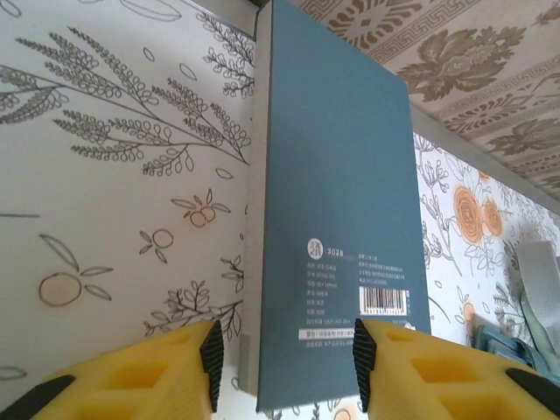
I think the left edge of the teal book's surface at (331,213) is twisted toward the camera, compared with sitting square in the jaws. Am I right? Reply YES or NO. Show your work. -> Normal (right, down, forward): (0.58, -0.21, -0.78)
Line between the fingertips: (1.00, -0.02, -0.02)
Result: YES
